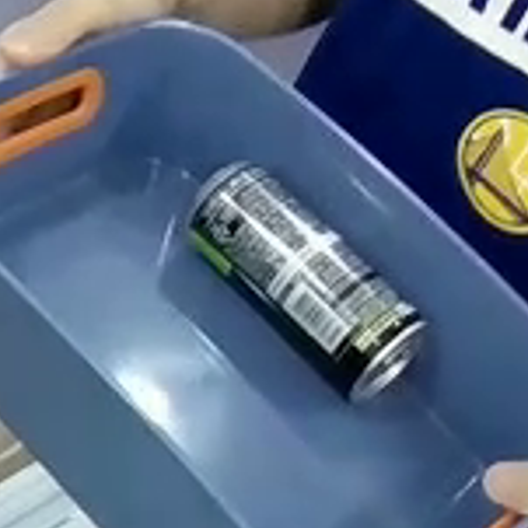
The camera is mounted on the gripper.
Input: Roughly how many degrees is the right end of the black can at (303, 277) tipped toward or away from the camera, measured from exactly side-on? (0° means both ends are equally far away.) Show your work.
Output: Ends: right (399, 373); left (203, 185)
Axis, left to right (right, down, forward): [0.68, 0.65, -0.35]
Result: 19° toward
